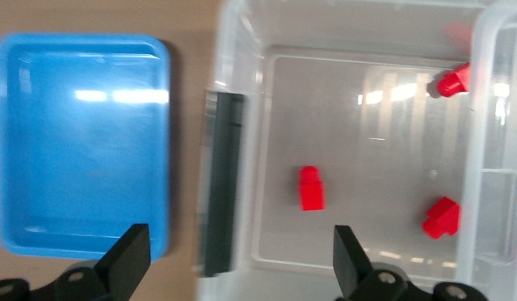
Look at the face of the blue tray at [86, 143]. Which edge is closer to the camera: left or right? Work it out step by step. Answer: Normal (right, down, forward): (-0.07, 0.14, -0.99)
Result: Right
